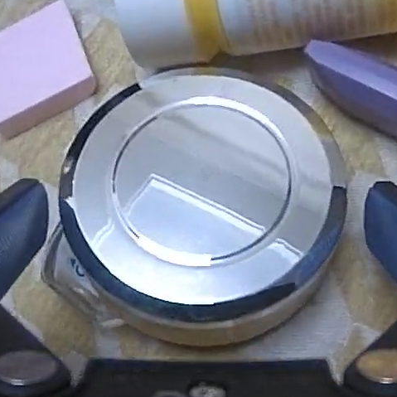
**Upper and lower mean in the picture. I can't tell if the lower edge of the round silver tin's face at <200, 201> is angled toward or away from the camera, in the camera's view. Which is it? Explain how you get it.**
Normal (right, down, forward): (-0.10, -0.39, -0.91)
Result: Toward.

